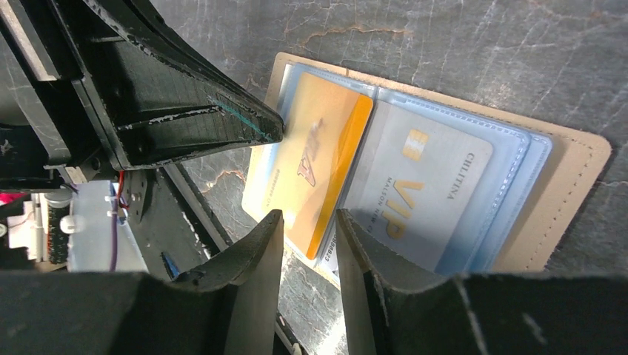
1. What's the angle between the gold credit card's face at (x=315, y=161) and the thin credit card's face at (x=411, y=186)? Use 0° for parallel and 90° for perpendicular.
2°
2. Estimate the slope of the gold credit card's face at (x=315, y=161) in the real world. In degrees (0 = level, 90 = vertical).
2°
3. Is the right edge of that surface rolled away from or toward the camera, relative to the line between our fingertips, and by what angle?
46° toward
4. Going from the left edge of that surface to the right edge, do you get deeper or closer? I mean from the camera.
closer
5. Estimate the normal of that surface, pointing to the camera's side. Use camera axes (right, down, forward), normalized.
(-0.71, 0.02, -0.70)
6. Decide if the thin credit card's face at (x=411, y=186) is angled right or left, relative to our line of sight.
left
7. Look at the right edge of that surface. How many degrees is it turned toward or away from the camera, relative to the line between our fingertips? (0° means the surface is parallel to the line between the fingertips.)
46° toward
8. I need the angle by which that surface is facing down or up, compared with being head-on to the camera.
5° down
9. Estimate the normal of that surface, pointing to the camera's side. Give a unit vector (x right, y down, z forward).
(-0.72, 0.05, -0.70)
